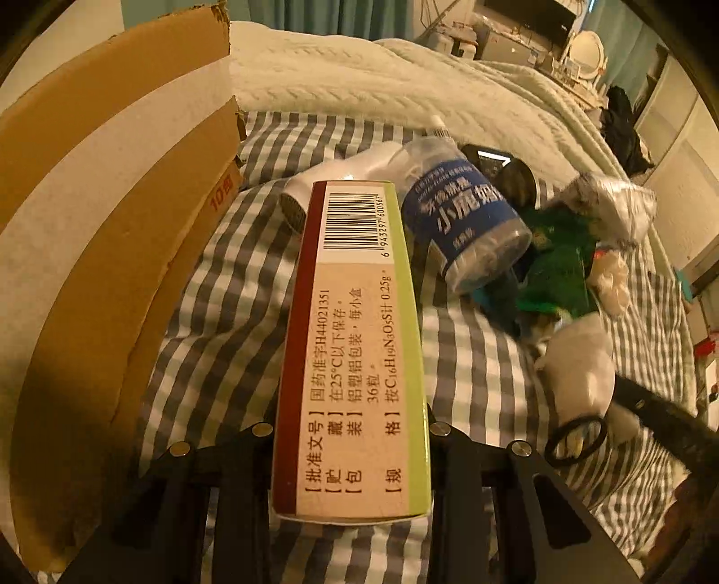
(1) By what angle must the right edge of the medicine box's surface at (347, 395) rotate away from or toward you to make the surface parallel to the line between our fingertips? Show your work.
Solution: Normal (right, down, forward): x=0.03, y=-0.56, z=-0.83
Line between the fingertips: x=1.00, y=0.01, z=0.05
Result: Turn it 1° away from me
